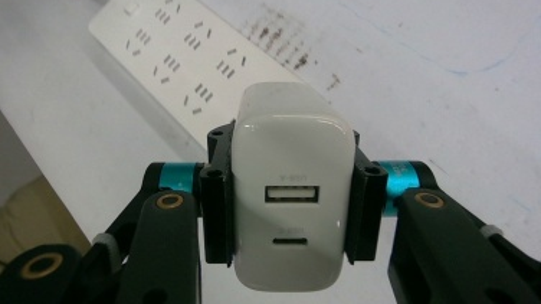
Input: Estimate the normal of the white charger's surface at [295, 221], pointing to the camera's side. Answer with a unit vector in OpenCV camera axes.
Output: x=0.04, y=0.32, z=-0.95
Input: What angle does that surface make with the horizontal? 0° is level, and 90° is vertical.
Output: 32 degrees
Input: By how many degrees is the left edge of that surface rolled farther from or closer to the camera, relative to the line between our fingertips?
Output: farther by 2 degrees
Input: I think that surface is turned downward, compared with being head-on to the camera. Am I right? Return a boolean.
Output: true
